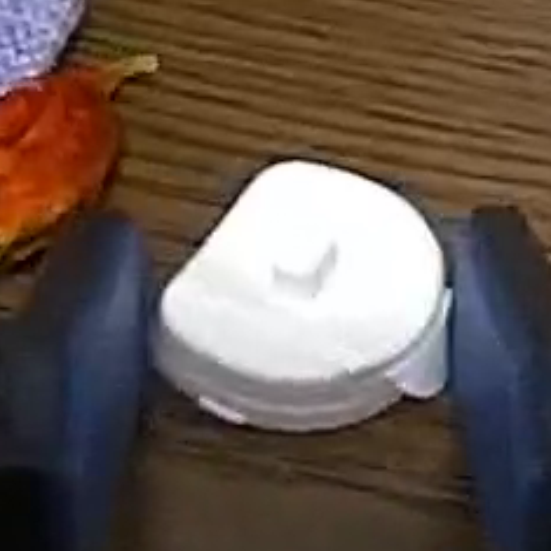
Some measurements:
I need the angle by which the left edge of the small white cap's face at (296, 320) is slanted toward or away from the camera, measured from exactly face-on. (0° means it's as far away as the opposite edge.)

4° toward

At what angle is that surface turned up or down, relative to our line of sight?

3° up

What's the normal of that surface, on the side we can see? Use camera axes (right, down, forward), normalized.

x=0.06, y=-0.08, z=-0.99

